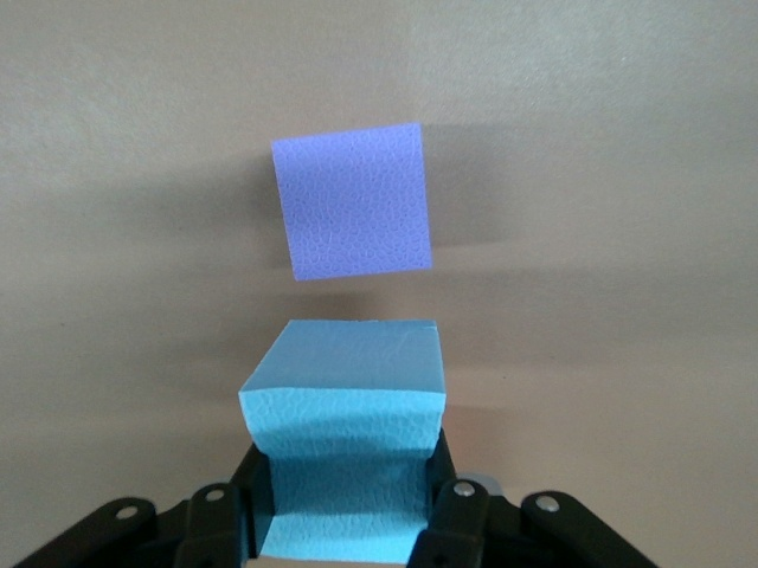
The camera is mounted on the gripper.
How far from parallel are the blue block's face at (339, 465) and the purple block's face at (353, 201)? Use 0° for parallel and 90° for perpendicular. 2 degrees.
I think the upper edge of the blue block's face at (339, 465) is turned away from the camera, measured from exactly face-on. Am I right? No.
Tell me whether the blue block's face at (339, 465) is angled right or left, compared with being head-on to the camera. Left.
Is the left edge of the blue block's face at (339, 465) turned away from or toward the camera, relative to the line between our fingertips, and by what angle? Away by 6 degrees.
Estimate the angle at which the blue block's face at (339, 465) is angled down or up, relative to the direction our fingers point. Down by 10 degrees.
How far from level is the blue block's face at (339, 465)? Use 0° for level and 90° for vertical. 3 degrees.
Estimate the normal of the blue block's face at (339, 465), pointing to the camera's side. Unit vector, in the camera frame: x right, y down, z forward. [-0.09, 0.28, -0.96]
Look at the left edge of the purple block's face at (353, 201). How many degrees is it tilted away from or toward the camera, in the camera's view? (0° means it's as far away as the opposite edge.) Away by 7 degrees.
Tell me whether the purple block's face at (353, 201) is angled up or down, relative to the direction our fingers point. Down.
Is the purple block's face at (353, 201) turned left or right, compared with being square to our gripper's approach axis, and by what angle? Left by 5 degrees.
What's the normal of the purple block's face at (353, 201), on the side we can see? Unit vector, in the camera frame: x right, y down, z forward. [-0.07, 0.31, -0.95]
